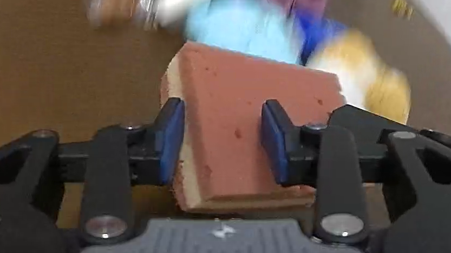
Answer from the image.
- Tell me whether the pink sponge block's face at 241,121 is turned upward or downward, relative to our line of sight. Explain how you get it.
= Normal (right, down, forward): x=0.43, y=-0.48, z=-0.76
Result: up
